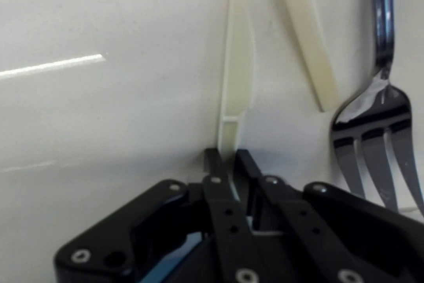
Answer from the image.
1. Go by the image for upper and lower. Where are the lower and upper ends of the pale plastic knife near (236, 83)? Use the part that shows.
(227, 158) and (245, 0)
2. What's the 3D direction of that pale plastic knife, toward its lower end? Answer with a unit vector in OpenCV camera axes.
[-0.08, 0.91, 0.40]
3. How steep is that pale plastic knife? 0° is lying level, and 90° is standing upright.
2°
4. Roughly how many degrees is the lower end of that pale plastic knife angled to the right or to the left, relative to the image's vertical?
to the left by 7°
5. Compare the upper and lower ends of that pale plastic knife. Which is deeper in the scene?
the lower end
